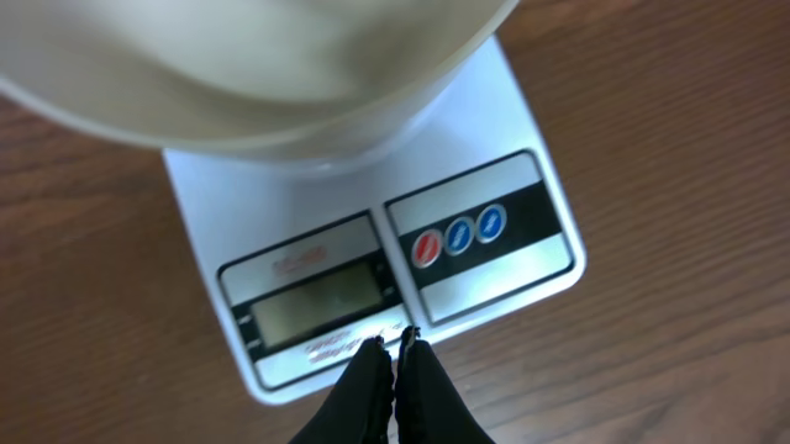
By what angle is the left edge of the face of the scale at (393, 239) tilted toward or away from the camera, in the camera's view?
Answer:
2 deg toward the camera
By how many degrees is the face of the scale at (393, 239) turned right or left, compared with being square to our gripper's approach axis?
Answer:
3 deg right
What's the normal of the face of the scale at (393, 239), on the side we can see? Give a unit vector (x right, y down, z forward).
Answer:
[0.04, -0.03, -1.00]
